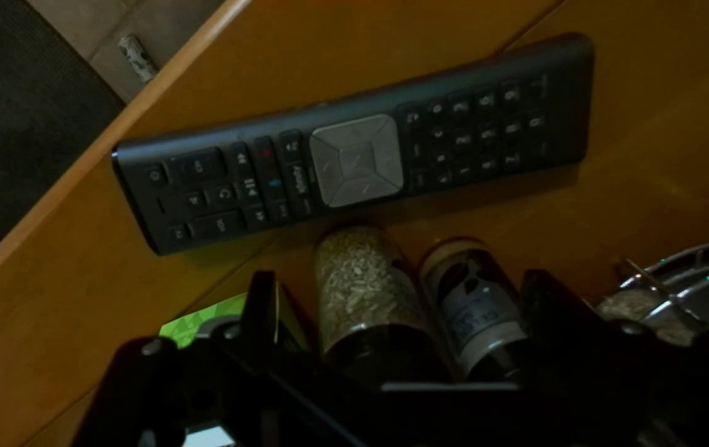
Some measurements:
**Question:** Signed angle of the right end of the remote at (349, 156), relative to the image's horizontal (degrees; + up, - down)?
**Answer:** 14

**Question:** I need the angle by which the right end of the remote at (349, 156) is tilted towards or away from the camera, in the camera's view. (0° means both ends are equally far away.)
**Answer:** 3° away

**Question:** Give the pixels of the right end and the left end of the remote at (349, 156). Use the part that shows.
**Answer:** (599, 92) and (127, 212)

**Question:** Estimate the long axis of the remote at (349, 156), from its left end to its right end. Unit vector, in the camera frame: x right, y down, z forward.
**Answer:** x=0.97, y=-0.24, z=0.02

